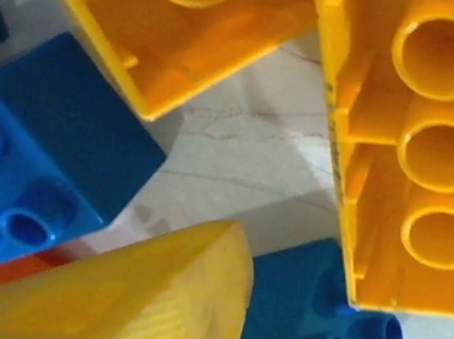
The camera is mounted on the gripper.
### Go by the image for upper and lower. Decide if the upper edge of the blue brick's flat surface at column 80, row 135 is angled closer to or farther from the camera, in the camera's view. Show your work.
Normal (right, down, forward): [0.74, -0.23, -0.63]
Result: Farther

